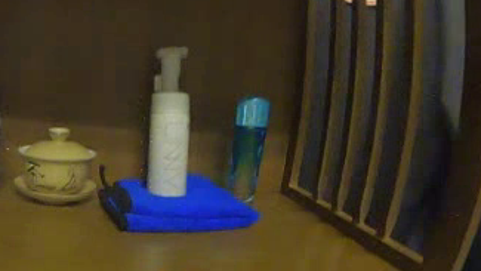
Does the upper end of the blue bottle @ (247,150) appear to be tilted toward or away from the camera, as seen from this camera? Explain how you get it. Ends: upper (254,96); lower (238,204)
Axis, lower to upper (right, down, forward): x=0.10, y=-0.95, z=-0.28
Result: toward the camera
